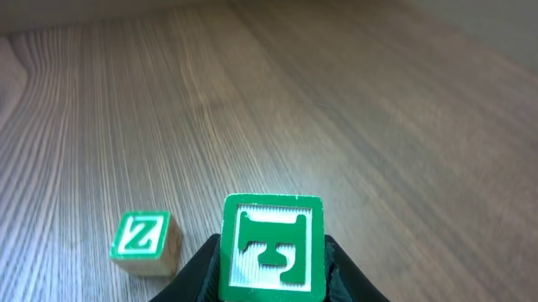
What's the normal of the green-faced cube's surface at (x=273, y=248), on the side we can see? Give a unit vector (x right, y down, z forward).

x=-0.07, y=-0.37, z=-0.92

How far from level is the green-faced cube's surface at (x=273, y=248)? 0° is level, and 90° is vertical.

18°

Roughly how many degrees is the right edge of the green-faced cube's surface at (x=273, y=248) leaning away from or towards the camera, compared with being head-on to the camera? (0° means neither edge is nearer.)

3° towards

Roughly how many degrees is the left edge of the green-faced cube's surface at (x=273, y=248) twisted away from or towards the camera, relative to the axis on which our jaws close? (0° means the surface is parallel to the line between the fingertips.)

3° away

